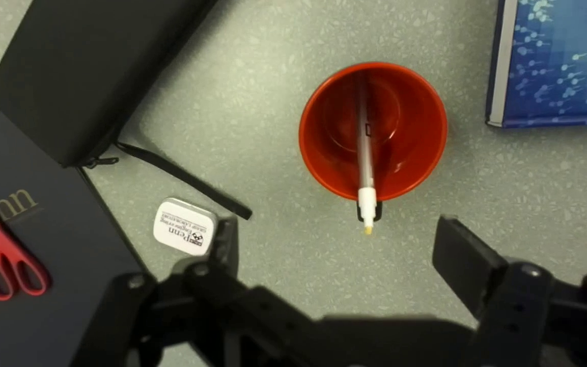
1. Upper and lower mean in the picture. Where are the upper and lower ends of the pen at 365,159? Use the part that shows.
361,81 and 368,234
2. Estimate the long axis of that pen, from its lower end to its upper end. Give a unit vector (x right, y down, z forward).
(0.04, -0.90, 0.44)
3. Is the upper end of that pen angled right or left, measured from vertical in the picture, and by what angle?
3° left
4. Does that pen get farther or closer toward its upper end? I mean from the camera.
Farther
